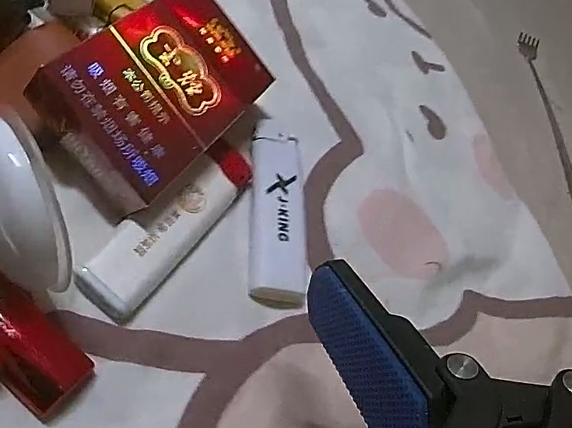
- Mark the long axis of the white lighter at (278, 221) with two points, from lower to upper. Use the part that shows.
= (276, 309) and (276, 133)
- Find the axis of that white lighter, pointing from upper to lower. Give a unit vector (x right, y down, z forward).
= x=0.03, y=0.84, z=-0.54
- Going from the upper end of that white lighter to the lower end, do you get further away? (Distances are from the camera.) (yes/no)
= no
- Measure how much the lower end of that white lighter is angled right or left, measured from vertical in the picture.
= 0 degrees
